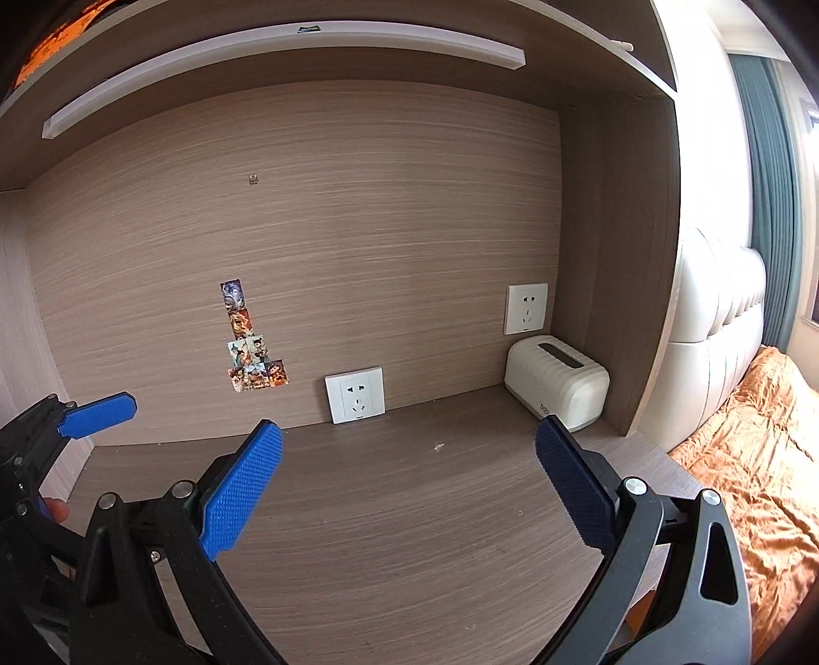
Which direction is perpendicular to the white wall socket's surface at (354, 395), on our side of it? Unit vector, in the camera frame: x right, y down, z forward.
[0.35, 0.37, -0.86]
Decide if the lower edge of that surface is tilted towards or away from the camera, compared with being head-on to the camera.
away
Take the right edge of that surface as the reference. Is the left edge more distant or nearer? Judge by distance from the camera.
nearer
